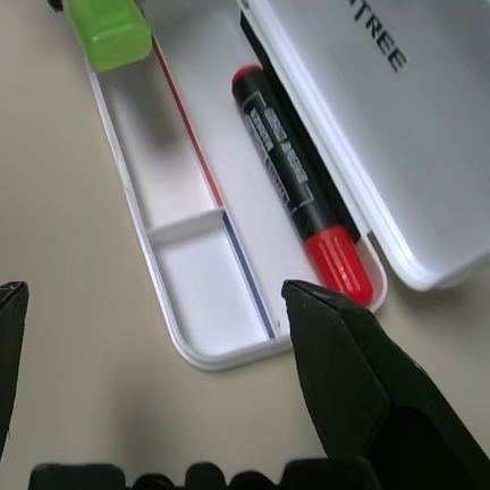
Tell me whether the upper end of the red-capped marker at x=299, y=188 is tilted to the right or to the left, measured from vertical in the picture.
to the left
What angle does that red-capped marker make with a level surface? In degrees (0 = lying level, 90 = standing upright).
1°
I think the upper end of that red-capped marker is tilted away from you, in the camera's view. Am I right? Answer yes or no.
yes
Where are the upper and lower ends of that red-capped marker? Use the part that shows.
x=241, y=68 and x=357, y=308
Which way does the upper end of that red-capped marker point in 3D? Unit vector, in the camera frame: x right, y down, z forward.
[-0.35, -0.88, 0.33]
